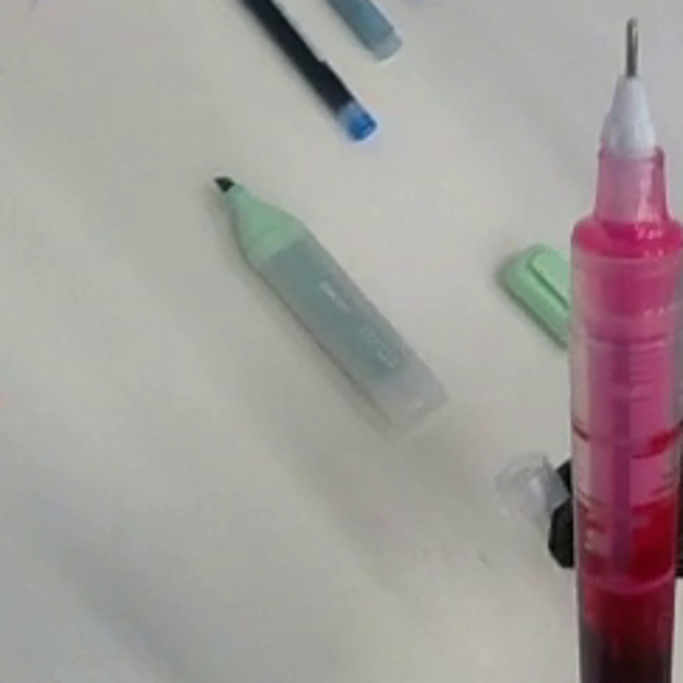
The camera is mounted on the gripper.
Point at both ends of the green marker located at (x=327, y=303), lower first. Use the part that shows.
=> (x=426, y=416) and (x=218, y=180)
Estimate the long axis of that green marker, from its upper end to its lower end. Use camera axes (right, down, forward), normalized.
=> x=0.65, y=0.75, z=-0.15
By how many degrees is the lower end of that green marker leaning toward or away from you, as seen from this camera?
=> 11° toward
